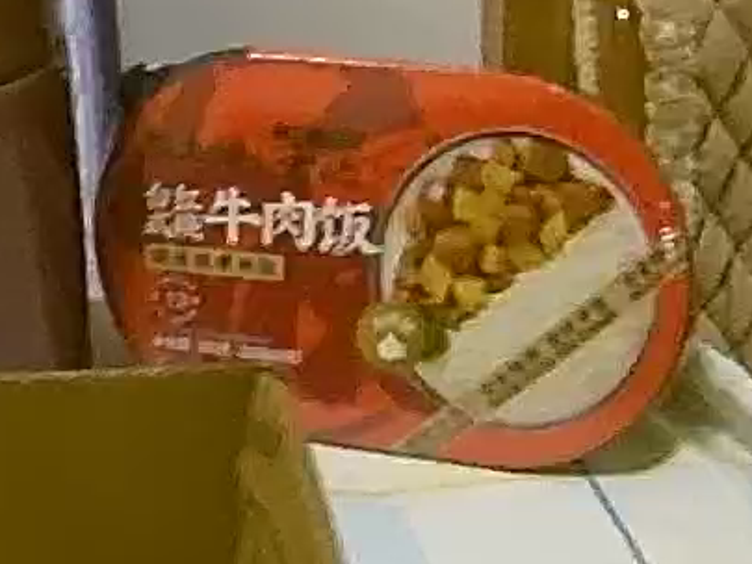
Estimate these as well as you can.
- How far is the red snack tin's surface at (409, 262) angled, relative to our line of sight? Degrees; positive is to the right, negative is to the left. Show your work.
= Normal (right, down, forward): x=-0.10, y=0.17, z=-0.98
Result: -4
